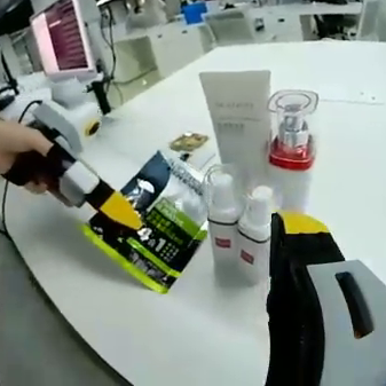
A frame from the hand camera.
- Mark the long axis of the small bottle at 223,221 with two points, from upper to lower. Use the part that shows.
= 220,173 and 224,268
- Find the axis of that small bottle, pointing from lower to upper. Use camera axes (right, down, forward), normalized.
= [-0.13, -0.79, -0.60]
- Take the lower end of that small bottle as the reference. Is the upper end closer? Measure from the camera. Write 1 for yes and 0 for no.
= 1
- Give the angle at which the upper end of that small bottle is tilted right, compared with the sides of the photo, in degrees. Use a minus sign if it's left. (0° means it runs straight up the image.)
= -2
